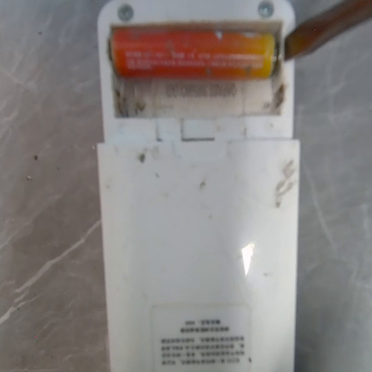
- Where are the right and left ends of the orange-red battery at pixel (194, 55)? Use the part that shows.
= (276, 57) and (110, 53)
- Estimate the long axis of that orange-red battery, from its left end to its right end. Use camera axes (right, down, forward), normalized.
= [1.00, 0.02, -0.08]
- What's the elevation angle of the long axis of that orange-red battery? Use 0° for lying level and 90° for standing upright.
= 20 degrees.
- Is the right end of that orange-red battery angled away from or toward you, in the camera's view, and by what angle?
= Toward by 3 degrees.
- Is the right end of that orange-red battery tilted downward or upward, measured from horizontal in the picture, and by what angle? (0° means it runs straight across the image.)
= Down by 1 degree.
